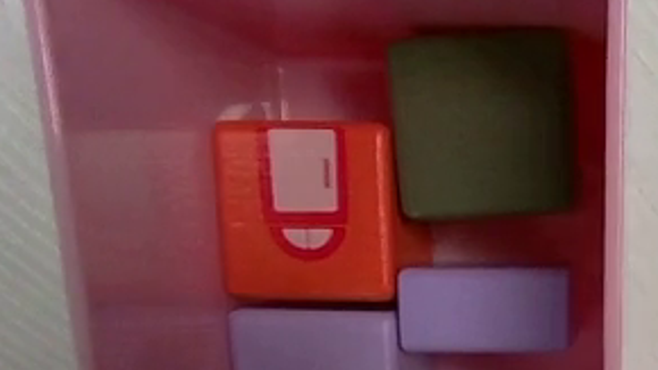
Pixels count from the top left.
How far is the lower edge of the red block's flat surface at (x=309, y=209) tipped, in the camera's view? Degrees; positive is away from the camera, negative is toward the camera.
0
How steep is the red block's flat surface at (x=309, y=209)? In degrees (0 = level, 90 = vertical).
18 deg
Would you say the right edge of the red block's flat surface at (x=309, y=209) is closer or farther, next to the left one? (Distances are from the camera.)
closer
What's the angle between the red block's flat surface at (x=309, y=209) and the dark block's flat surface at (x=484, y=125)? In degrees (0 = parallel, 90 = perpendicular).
5 deg
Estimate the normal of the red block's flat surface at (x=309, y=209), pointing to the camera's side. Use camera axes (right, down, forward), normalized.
x=-0.25, y=-0.02, z=-0.97
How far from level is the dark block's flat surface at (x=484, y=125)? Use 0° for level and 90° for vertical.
22 deg
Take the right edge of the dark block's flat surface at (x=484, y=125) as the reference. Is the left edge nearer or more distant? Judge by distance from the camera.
more distant
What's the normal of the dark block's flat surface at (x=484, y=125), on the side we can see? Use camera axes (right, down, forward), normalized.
x=-0.32, y=0.03, z=-0.95
